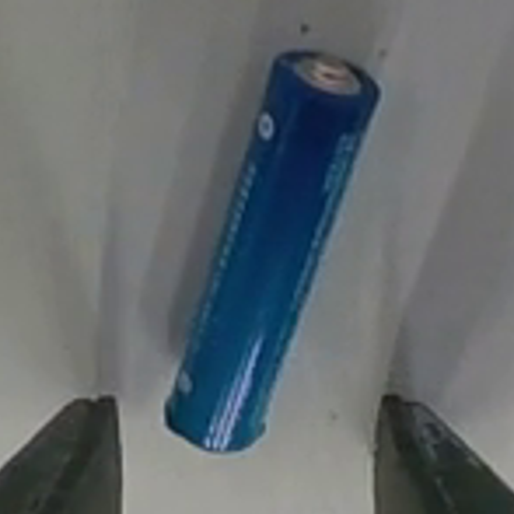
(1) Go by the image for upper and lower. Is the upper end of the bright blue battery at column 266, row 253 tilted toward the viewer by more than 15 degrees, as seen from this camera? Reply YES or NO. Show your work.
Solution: Ends: upper column 328, row 55; lower column 206, row 449
Axis, lower to upper (right, down, forward): x=0.25, y=-0.83, z=-0.49
Result: YES
